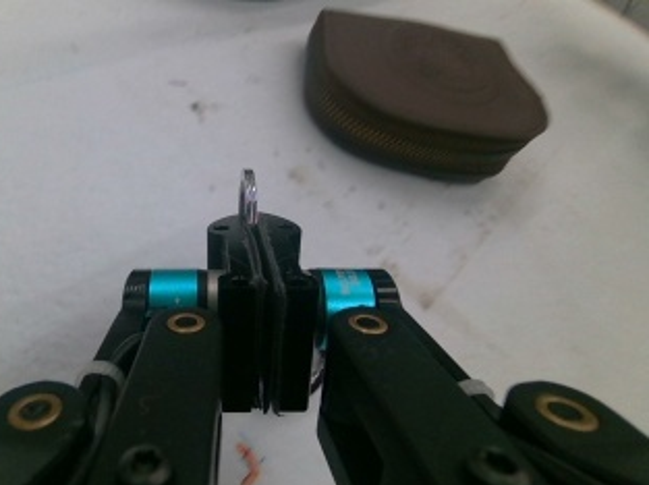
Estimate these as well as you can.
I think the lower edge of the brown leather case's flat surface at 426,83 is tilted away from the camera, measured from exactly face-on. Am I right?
no

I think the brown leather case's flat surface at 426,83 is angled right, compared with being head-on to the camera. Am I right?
yes

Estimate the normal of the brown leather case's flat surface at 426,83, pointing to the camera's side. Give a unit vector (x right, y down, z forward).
(0.37, -0.55, -0.75)

